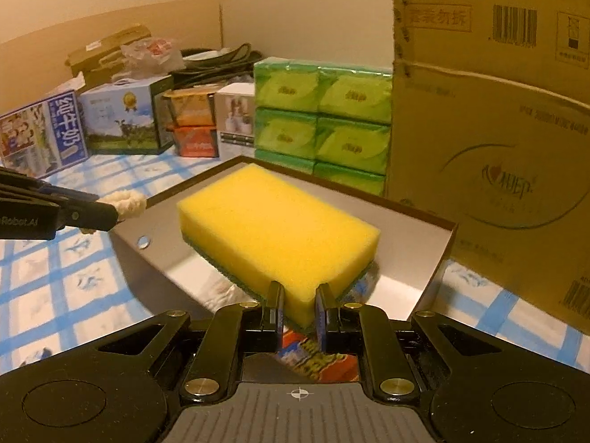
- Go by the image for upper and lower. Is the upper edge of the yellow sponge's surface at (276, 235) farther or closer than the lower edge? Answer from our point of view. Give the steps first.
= Normal (right, down, forward): (0.02, -0.73, -0.68)
Result: Farther.
